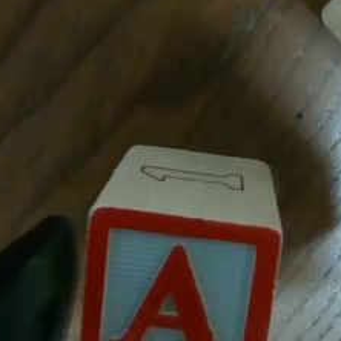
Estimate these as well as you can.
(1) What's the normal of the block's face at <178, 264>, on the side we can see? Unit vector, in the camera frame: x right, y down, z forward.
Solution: x=-0.10, y=0.32, z=-0.94
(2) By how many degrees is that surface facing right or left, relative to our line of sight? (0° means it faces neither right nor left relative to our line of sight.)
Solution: Left by 6°.
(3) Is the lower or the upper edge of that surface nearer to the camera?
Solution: Upper.
